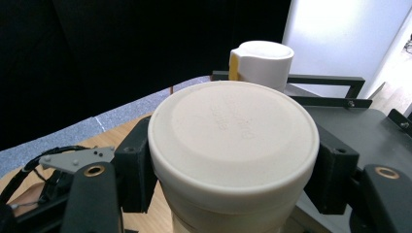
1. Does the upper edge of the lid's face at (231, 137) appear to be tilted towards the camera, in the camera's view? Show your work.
Normal (right, down, forward): x=0.00, y=-0.76, z=-0.65
Result: Nope
